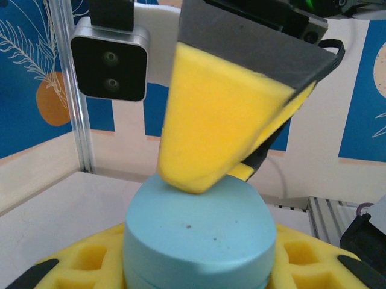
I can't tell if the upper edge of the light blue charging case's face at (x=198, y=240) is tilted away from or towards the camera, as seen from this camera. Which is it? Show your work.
Normal (right, down, forward): (0.10, -0.95, -0.29)
Result: away from the camera

